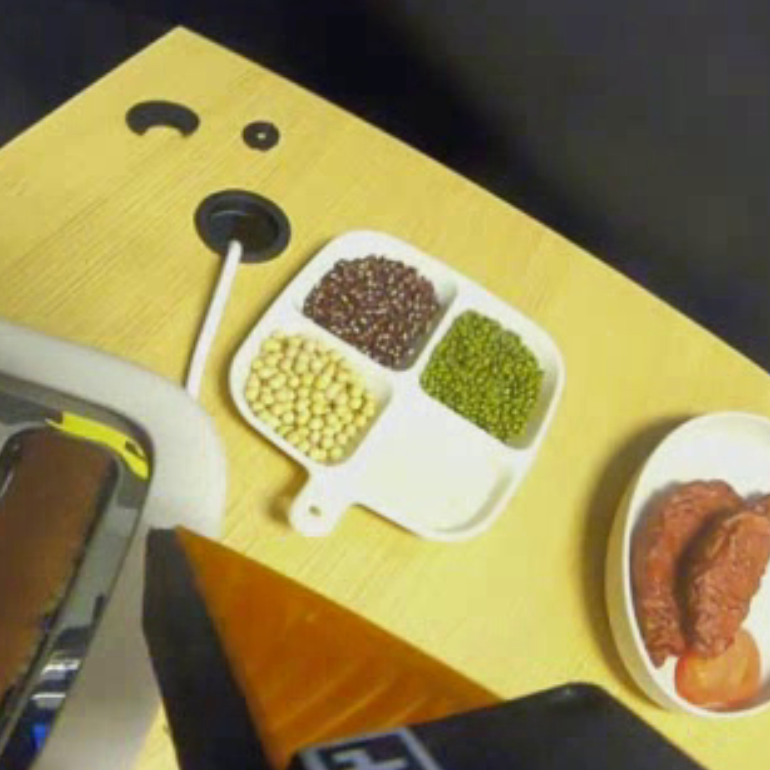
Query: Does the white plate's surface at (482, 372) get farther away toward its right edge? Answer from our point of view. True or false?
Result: true
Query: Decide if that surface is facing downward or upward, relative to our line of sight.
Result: up
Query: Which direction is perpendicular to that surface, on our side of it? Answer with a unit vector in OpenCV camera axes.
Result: (0.37, -0.47, -0.80)
